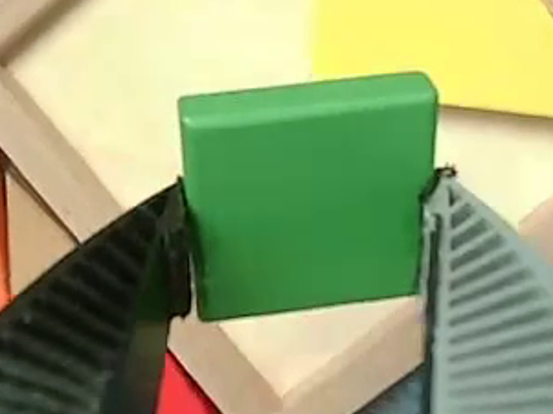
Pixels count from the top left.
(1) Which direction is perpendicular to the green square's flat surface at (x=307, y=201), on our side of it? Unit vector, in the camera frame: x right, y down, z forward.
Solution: x=0.13, y=0.52, z=-0.84
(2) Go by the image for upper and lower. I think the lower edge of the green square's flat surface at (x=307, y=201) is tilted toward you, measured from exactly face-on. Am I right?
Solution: No.
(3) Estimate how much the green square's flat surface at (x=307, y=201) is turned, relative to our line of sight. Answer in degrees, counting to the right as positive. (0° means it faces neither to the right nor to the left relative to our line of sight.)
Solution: 11
